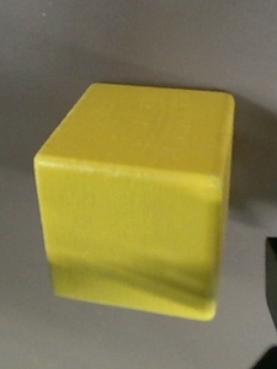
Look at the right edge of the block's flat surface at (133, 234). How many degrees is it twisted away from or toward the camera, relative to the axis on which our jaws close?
13° toward
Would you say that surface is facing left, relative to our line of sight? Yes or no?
yes
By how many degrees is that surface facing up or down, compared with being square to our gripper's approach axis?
14° down
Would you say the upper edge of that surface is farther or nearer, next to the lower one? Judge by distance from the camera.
nearer
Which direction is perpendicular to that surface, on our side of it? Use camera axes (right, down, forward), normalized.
(-0.25, 0.53, -0.81)
